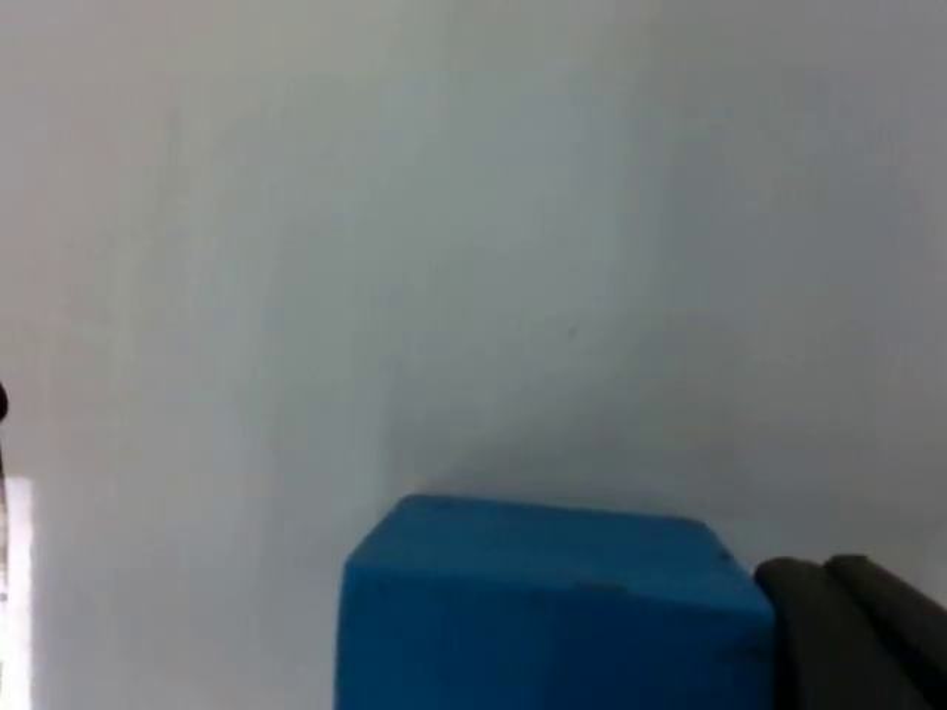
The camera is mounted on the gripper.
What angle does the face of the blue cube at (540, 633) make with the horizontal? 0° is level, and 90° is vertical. 4 degrees
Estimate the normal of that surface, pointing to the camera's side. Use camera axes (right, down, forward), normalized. [-0.11, -0.05, -0.99]
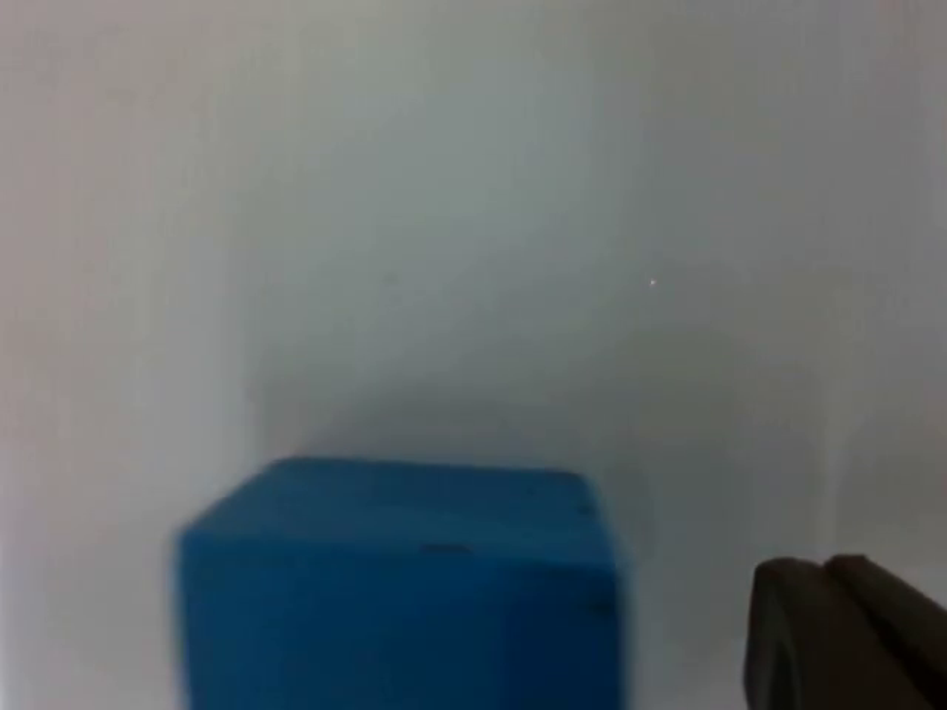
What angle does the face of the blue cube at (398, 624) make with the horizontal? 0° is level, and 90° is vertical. 2 degrees
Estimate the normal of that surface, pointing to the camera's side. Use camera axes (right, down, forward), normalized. [-0.03, 0.03, -1.00]
